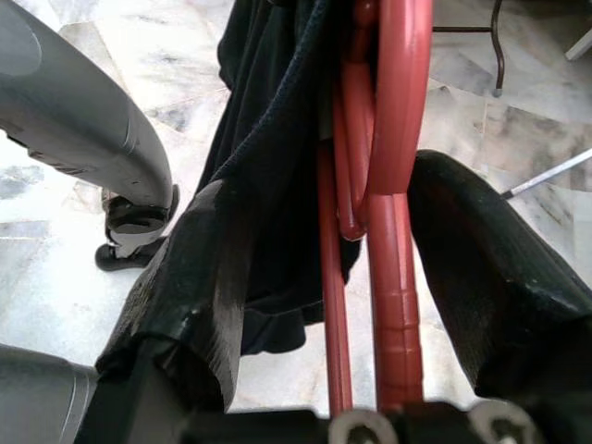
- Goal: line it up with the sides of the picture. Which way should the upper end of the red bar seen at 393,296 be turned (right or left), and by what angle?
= Turn it 5 degrees right.
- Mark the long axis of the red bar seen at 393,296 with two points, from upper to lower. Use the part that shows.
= 384,194 and 404,412
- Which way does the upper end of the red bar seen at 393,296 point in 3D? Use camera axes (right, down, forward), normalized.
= (-0.05, -0.98, 0.18)
